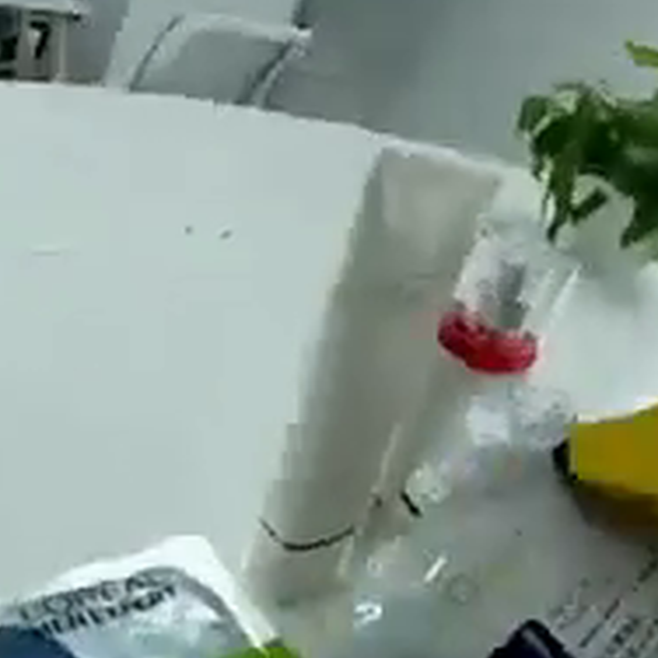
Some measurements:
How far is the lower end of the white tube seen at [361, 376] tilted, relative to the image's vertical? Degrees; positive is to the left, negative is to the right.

19

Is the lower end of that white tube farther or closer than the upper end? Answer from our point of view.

farther

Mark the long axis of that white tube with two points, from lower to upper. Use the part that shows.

[288, 609] and [449, 148]

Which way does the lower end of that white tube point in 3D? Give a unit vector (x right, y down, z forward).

x=-0.28, y=0.88, z=0.37

